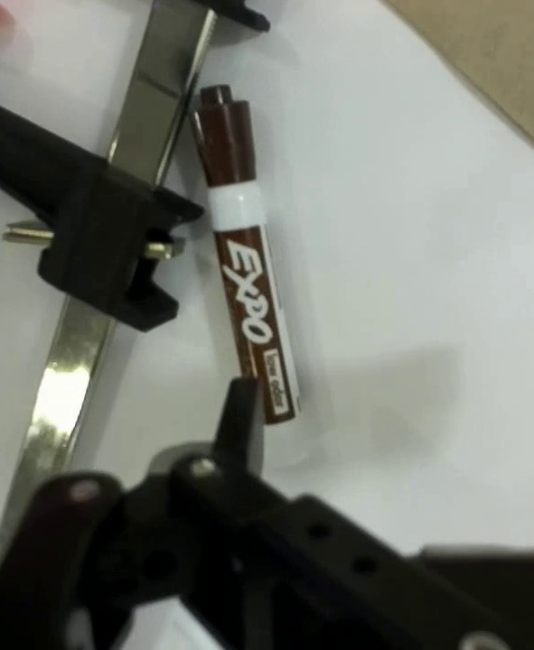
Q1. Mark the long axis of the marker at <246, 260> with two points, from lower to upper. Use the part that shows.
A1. <280, 422> and <210, 86>

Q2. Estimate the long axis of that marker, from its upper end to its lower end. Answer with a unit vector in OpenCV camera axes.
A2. (0.20, 0.95, 0.23)

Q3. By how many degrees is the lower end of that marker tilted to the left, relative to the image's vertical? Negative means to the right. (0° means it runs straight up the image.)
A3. -12

